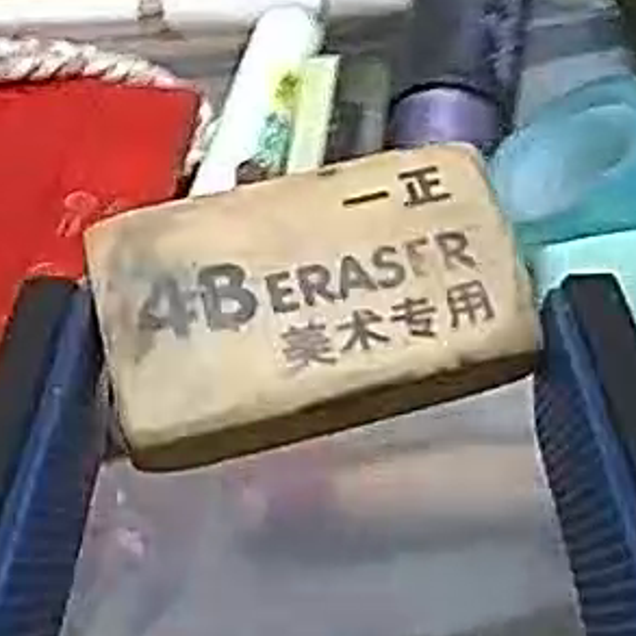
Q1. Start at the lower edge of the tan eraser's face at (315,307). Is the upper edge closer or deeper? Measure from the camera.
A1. Deeper.

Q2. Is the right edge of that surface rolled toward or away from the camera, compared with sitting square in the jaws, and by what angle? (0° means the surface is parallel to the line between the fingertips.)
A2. 1 degree away.

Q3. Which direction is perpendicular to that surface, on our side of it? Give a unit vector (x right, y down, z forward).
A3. [0.03, -0.34, -0.94]

